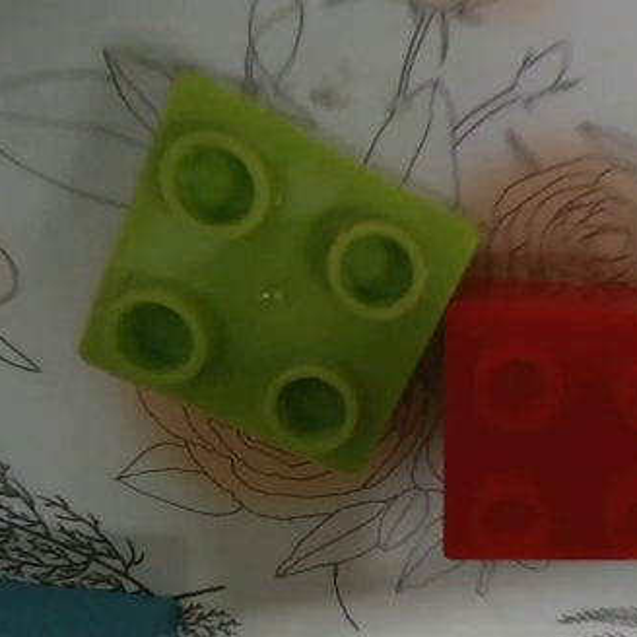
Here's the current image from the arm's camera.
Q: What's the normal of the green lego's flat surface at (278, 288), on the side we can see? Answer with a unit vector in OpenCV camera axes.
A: x=-0.16, y=0.18, z=-0.97
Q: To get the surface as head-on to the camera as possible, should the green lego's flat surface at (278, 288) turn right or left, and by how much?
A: Turn it 12° right.
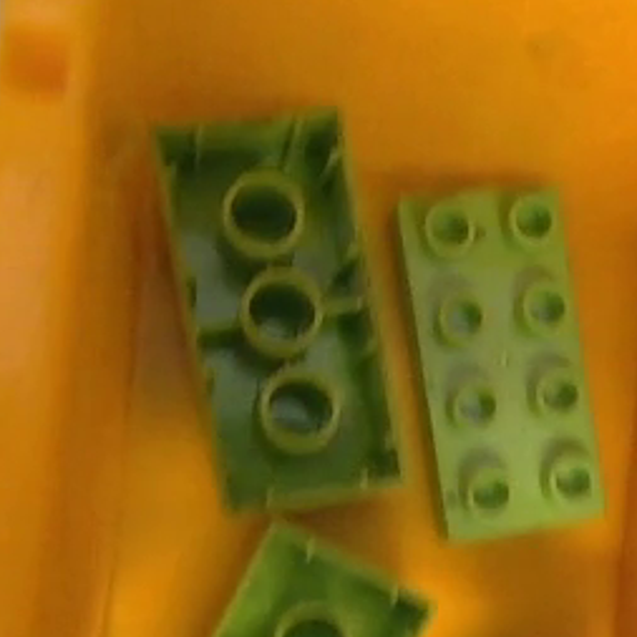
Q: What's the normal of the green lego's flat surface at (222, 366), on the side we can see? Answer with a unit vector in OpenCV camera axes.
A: x=0.10, y=-0.20, z=-0.98
